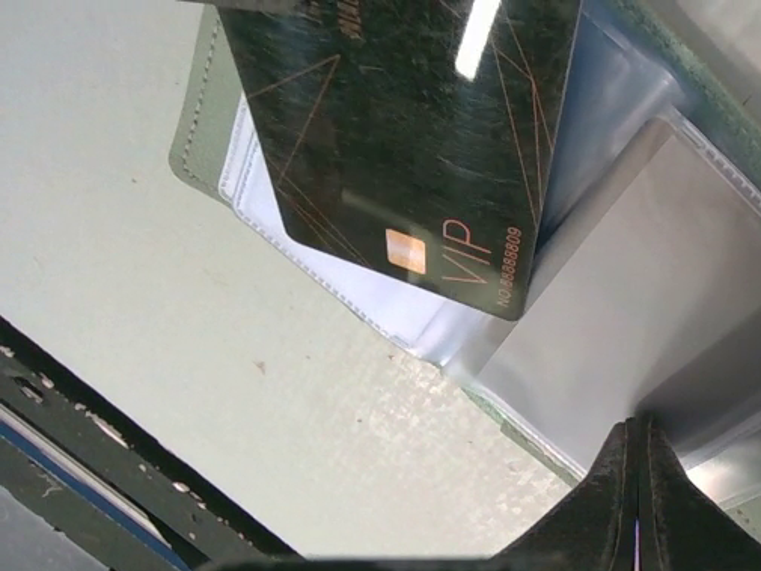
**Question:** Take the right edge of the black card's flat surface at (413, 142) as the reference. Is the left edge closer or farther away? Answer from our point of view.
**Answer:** Farther away

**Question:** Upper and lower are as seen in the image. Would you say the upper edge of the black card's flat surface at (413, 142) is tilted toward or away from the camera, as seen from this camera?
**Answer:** Toward

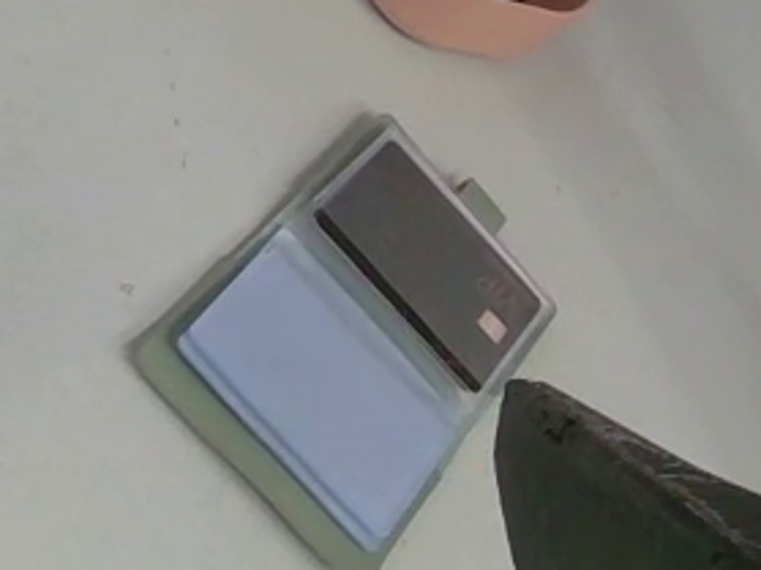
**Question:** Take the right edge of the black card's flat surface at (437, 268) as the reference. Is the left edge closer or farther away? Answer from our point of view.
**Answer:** Closer

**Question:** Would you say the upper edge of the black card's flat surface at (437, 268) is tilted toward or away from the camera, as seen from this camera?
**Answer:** Away

